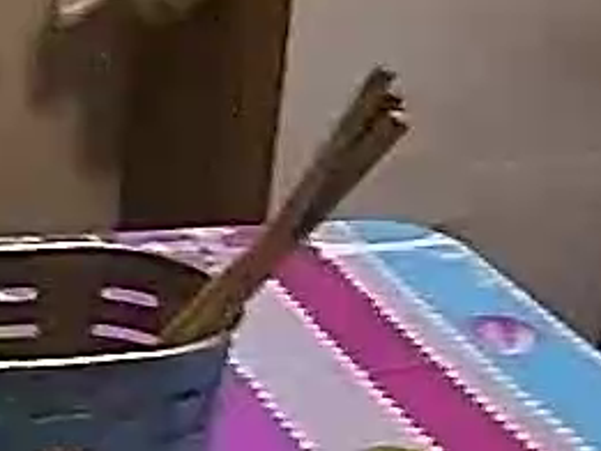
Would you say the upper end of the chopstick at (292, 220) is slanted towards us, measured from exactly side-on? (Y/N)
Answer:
Y
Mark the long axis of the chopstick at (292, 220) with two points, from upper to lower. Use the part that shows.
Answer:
(408, 87) and (174, 352)
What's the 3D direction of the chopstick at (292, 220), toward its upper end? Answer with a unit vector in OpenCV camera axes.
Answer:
[0.64, -0.71, -0.29]
